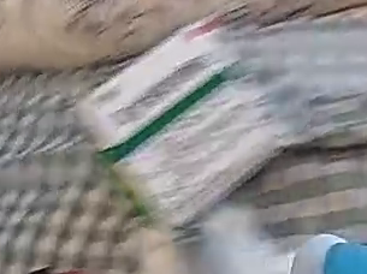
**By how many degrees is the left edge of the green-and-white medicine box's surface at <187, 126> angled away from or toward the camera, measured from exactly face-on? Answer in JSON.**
{"direction": "toward", "degrees": 16}

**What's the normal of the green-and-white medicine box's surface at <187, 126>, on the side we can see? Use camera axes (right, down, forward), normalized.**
(0.27, -0.03, -0.96)

